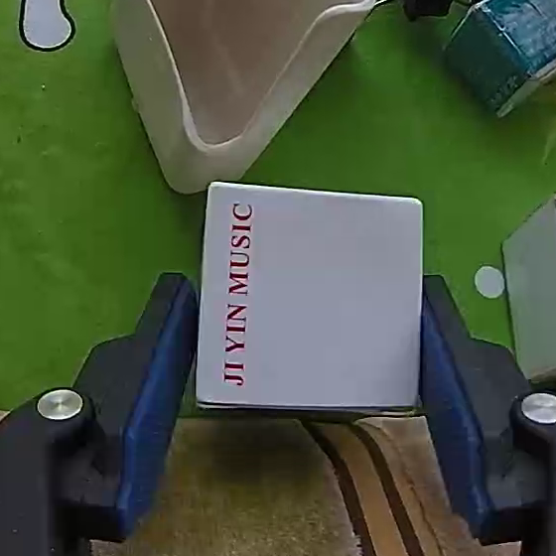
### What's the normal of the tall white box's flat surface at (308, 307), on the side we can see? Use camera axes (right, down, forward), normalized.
[0.15, -0.16, -0.98]

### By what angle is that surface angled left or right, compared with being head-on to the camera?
right by 11 degrees

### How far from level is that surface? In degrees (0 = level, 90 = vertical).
3 degrees

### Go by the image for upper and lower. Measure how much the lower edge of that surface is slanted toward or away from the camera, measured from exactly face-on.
toward by 7 degrees

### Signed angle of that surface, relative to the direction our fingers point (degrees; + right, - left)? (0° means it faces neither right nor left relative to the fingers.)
12

